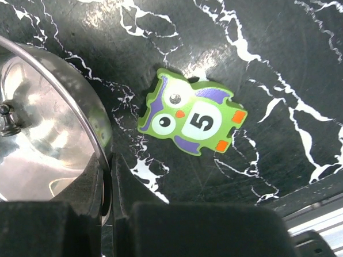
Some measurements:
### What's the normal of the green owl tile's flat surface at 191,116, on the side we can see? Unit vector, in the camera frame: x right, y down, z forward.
[0.10, 0.39, -0.91]

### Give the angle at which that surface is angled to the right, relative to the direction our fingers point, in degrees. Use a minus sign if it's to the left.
-8

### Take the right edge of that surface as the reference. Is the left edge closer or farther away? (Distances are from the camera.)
Closer

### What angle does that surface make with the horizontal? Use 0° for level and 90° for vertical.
0 degrees

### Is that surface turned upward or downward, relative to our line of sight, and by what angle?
Down by 21 degrees

